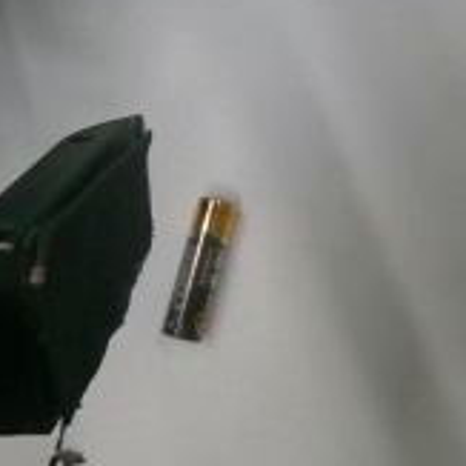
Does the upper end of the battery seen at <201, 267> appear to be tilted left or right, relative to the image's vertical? Right
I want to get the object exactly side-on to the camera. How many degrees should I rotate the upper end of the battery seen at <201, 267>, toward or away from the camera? Turn it toward the camera by 3°
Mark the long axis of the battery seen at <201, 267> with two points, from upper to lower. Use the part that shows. <219, 199> and <181, 339>
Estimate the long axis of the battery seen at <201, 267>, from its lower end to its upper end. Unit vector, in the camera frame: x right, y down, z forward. (0.25, -0.96, 0.12)
